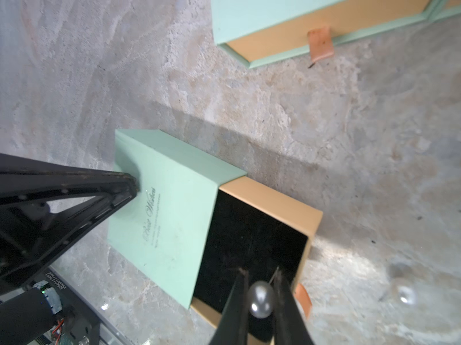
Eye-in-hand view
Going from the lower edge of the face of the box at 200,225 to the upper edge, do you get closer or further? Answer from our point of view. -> Closer
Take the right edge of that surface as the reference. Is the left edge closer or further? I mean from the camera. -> Further
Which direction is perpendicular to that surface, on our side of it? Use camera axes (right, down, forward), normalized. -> (-0.53, 0.15, -0.83)
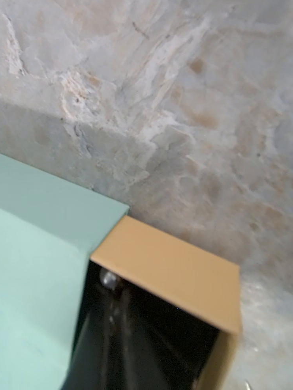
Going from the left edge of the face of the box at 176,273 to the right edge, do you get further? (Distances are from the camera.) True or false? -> True
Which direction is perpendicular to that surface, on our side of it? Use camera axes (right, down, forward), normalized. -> (0.26, -0.89, -0.38)
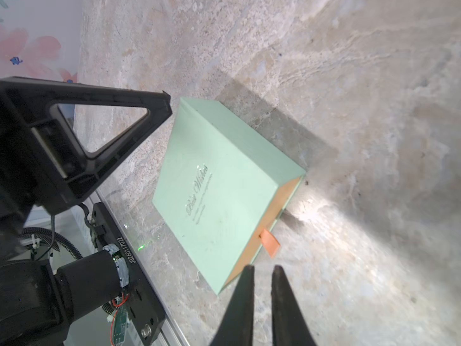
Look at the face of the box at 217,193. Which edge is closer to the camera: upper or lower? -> Upper
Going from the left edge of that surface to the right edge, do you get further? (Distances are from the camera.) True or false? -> False
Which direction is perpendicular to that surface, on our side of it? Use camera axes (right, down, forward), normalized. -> (-0.68, 0.15, -0.71)
